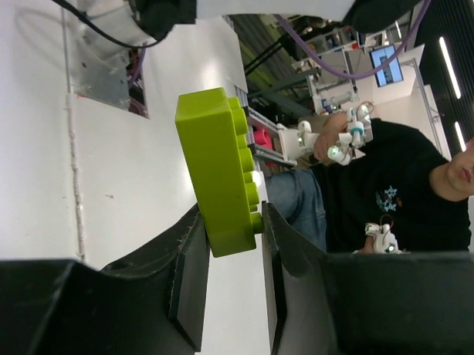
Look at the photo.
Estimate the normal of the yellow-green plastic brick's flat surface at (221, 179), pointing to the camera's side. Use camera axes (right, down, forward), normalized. (0.11, 0.47, -0.88)
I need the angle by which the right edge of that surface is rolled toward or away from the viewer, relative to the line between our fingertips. 8 degrees away from the viewer.
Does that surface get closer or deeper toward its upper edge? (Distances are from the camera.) Closer.
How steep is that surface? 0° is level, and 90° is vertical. 68 degrees.
